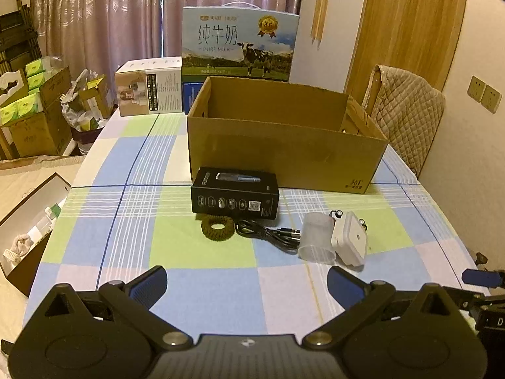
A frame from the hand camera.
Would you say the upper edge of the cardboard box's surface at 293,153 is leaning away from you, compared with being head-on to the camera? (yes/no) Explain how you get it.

Normal (right, down, forward): (0.01, 0.70, -0.72)
Result: No

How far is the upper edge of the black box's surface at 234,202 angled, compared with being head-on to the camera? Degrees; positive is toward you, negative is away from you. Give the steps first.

Normal (right, down, forward): (0.00, 0.39, -0.92)
Result: 26

